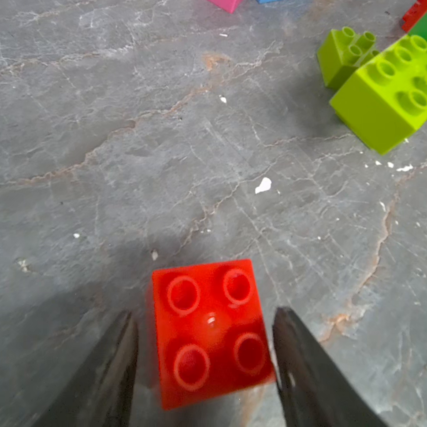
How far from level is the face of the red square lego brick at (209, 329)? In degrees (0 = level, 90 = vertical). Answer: 6°
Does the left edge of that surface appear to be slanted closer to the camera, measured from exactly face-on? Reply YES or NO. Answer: YES
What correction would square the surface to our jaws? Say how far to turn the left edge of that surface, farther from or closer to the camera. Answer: Turn it farther from the camera by 7°
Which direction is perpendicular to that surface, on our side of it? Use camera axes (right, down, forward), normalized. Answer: (0.15, -0.34, -0.93)
